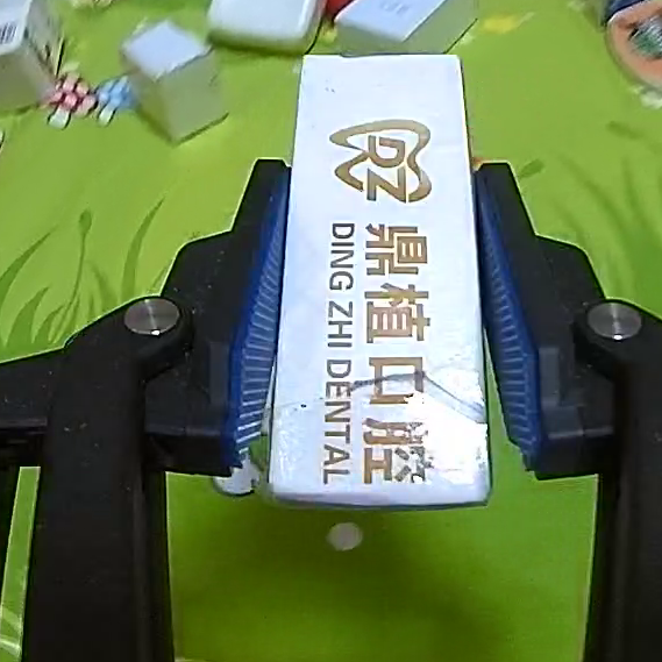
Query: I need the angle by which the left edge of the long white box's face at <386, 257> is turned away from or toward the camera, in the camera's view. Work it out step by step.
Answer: Normal (right, down, forward): [-0.08, -0.32, -0.94]
Result: 1° away from the camera
